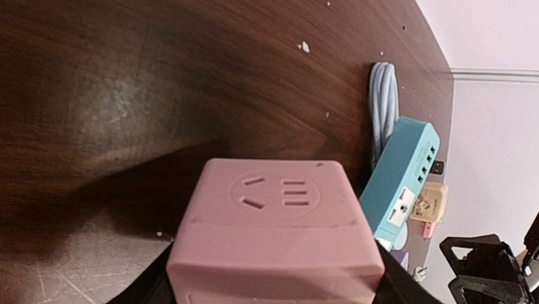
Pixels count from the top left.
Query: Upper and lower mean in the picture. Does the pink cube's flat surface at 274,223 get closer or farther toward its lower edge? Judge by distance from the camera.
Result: closer
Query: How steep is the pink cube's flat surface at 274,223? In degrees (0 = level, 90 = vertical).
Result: 79 degrees
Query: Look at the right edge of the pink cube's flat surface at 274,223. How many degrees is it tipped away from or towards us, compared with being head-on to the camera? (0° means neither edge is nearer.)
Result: 3 degrees away
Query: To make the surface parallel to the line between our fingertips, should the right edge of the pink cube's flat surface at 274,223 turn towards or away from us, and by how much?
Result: turn it 2 degrees towards us
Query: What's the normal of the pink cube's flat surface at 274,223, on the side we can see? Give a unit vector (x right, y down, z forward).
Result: (0.03, -0.88, -0.48)
